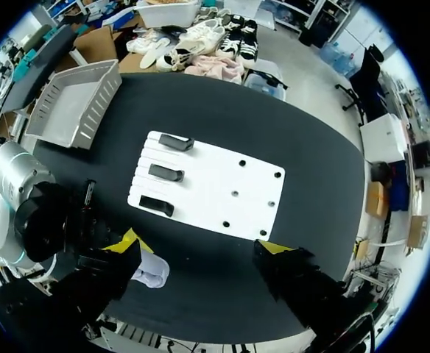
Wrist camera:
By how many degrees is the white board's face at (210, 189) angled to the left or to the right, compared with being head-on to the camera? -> 4° to the right.
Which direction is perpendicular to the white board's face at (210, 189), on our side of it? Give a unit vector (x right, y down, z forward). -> [0.09, -0.12, -0.99]
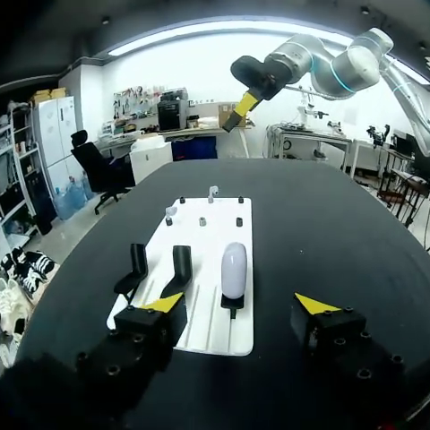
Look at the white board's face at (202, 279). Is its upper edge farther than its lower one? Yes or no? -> Yes.
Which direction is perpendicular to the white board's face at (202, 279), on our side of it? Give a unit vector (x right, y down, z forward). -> [-0.07, -0.86, -0.51]
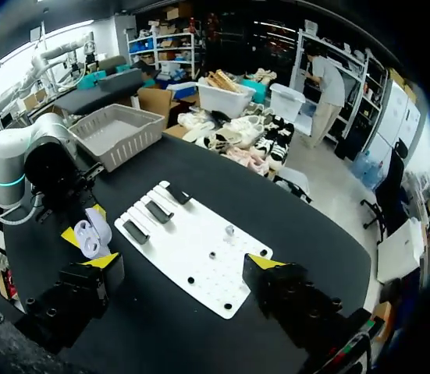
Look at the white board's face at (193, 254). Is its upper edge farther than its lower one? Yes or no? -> Yes.
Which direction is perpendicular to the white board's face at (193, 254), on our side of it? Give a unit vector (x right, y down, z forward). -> [0.11, -0.64, -0.76]
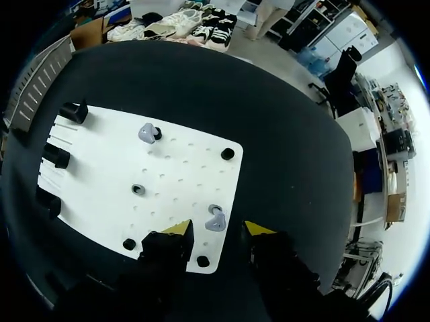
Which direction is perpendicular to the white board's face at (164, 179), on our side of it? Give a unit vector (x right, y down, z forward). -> [0.24, -0.20, -0.95]
